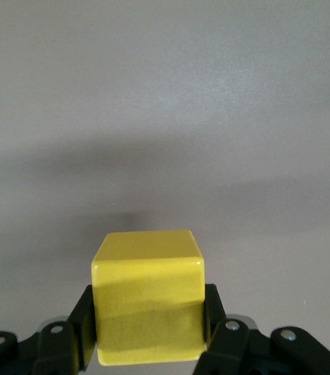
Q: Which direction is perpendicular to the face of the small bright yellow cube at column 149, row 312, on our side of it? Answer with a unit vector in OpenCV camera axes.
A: [0.00, 0.05, -1.00]
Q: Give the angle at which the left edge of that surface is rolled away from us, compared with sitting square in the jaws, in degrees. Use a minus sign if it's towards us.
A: -1
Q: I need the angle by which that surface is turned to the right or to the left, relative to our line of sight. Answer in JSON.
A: {"direction": "left", "degrees": 3}
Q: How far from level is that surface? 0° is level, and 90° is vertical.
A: 8 degrees
